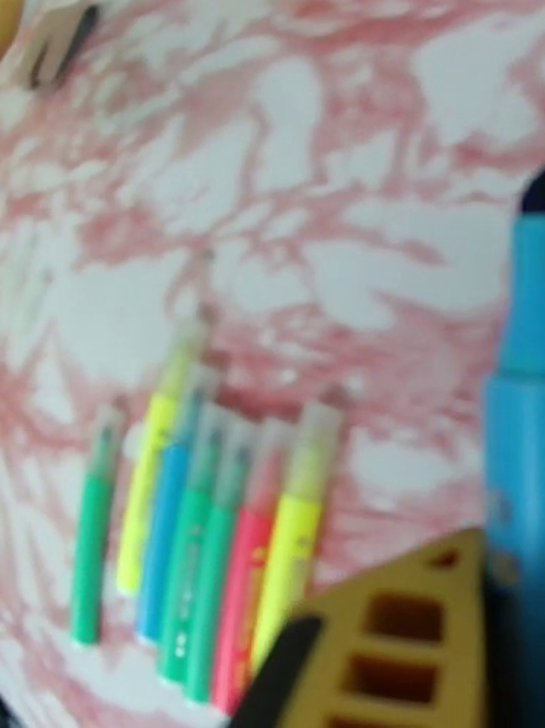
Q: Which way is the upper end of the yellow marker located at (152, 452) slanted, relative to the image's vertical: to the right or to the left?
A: to the right
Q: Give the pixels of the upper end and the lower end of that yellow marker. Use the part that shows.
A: (196, 312) and (123, 593)
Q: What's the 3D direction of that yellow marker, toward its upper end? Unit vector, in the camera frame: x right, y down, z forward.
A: x=0.35, y=-0.94, z=0.05
